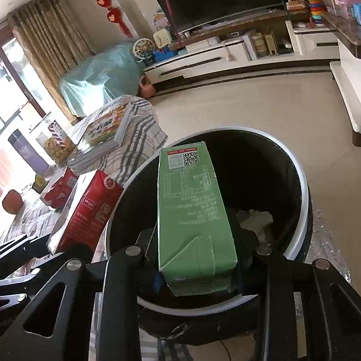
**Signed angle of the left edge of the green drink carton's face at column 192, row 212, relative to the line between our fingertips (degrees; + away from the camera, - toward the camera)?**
5

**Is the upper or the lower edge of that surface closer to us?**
the lower edge

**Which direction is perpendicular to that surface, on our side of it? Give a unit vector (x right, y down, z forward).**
(-0.14, -0.71, -0.69)

